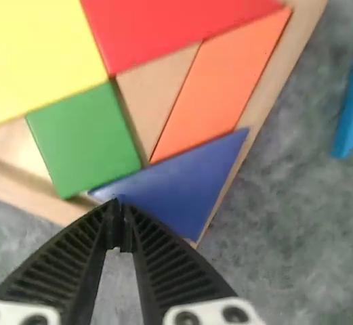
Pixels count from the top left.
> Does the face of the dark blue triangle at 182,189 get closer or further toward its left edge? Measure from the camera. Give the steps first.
Normal (right, down, forward): x=0.12, y=0.25, z=-0.96
Result: closer
